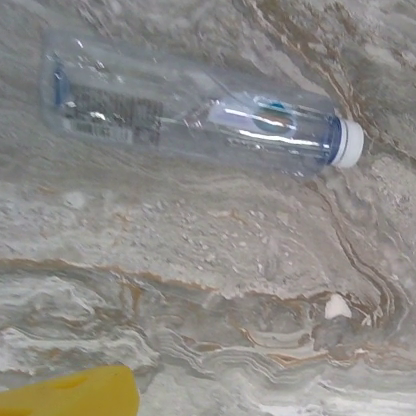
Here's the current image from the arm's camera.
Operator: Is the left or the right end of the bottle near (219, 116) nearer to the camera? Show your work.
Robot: Ends: right (362, 149); left (39, 74)
Axis, left to right (right, down, forward): x=0.97, y=0.10, z=0.23
Result: the left end
